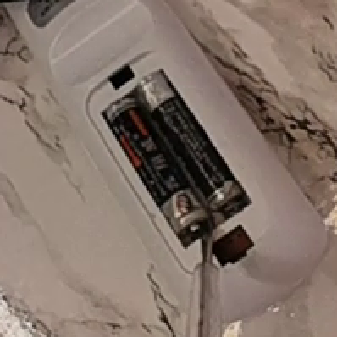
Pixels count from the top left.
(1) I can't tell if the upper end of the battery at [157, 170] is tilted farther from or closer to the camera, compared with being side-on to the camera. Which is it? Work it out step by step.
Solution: Ends: upper [114, 103]; lower [200, 237]
Axis, lower to upper (right, down, forward): [-0.52, -0.80, 0.30]
Result: farther from the camera
